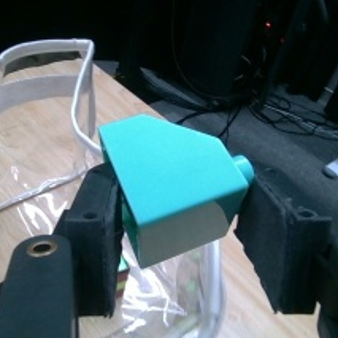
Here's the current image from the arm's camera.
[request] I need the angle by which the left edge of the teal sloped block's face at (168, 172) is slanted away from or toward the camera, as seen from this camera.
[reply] 2° toward the camera
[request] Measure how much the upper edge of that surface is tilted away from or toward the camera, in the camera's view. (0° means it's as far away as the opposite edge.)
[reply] 36° away from the camera
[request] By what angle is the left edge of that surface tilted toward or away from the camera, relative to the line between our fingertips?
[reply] 1° away from the camera
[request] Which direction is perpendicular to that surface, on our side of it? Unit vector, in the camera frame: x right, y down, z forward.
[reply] [0.03, -0.60, -0.80]
